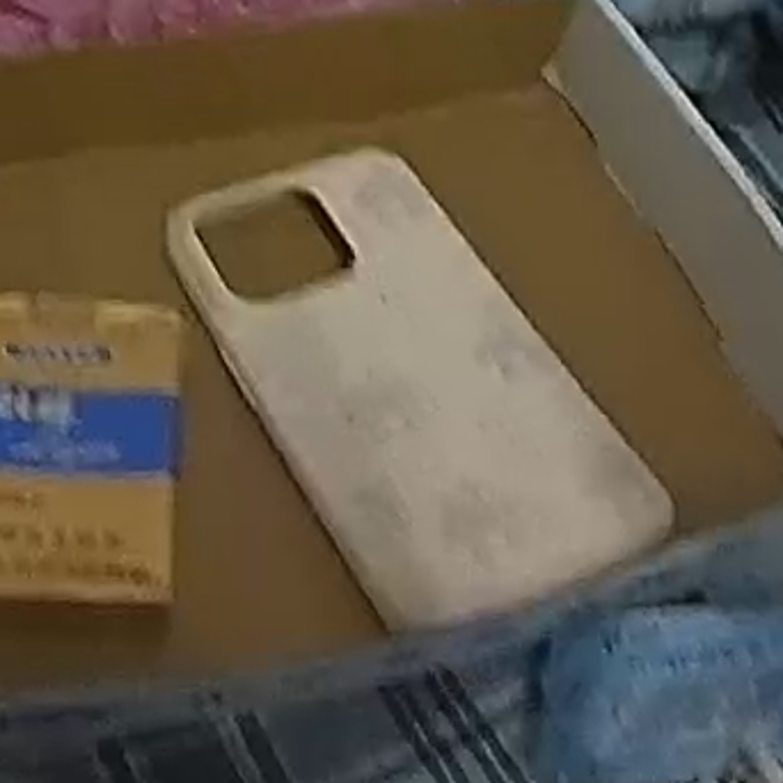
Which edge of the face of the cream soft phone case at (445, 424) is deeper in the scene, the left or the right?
right
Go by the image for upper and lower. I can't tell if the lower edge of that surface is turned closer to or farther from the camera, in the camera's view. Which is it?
closer
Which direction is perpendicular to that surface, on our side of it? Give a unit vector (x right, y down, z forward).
x=0.11, y=-0.57, z=-0.82
